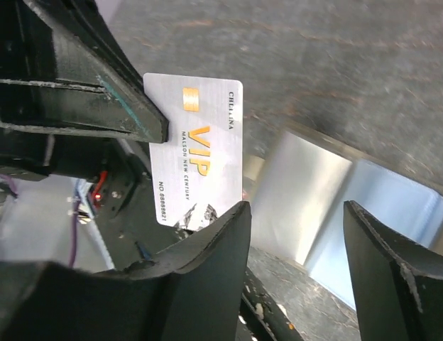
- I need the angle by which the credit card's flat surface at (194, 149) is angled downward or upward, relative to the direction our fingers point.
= up by 32 degrees
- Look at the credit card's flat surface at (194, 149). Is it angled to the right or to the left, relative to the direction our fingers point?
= left
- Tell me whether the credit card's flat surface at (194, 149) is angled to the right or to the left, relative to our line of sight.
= left
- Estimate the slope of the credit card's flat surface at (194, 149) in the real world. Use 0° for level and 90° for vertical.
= 34 degrees
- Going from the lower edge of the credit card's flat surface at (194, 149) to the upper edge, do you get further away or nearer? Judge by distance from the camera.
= nearer
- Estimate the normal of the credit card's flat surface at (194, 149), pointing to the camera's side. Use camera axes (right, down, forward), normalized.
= x=-0.45, y=0.30, z=-0.84
